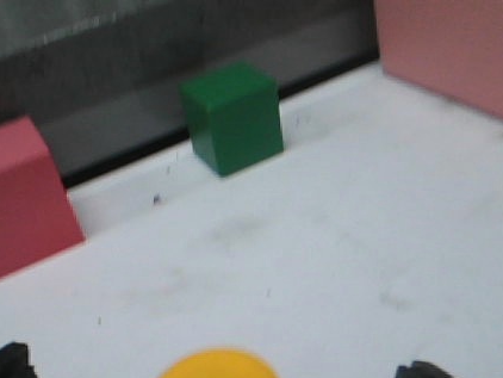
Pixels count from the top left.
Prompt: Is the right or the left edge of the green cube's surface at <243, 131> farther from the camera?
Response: Right.

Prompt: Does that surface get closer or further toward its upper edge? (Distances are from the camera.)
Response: Closer.

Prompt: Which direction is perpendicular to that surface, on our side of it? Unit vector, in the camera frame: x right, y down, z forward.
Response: [0.42, 0.42, -0.80]

